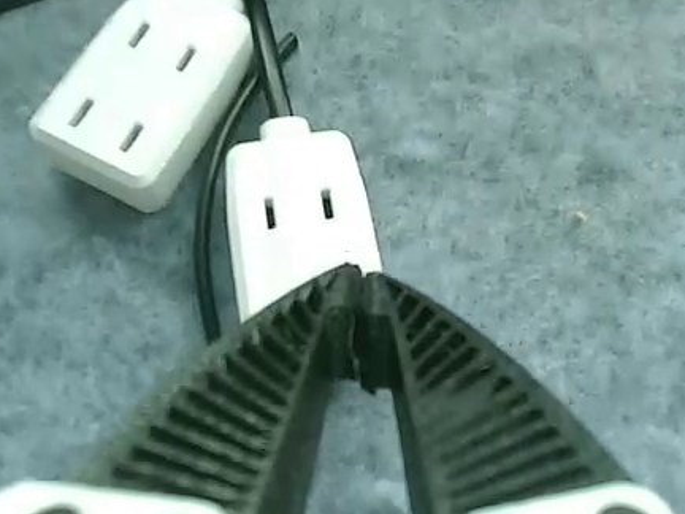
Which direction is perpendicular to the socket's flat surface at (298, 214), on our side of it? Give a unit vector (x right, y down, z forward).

x=0.03, y=-0.32, z=-0.95

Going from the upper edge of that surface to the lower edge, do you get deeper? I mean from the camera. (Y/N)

N

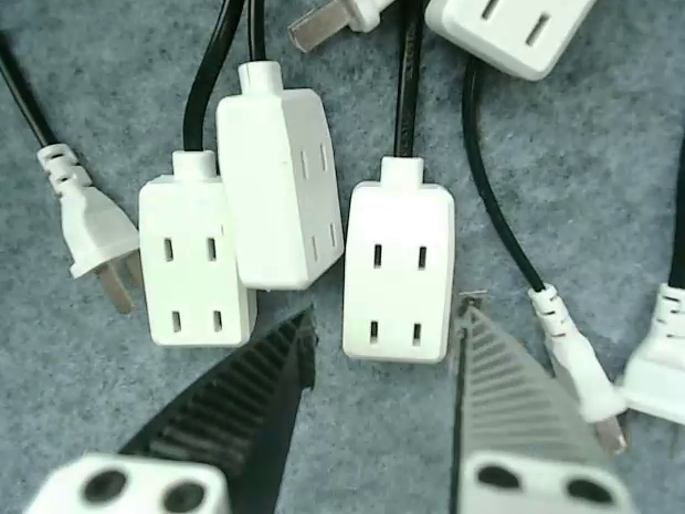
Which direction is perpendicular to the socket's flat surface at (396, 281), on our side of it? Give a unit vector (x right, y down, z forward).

x=-0.10, y=0.23, z=-0.97

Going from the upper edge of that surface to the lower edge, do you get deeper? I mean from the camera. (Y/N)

Y

